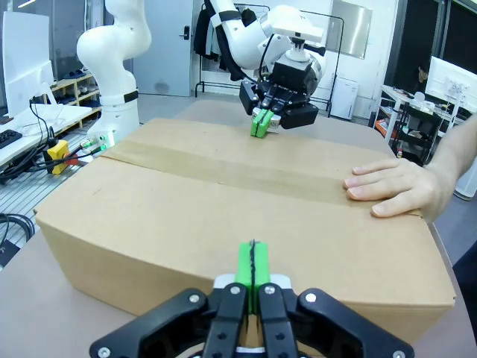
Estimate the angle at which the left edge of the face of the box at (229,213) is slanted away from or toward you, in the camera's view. toward by 6 degrees
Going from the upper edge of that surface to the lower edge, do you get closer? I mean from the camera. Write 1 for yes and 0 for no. 1
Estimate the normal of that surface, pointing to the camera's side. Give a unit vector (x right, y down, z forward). (0.08, -0.86, -0.51)
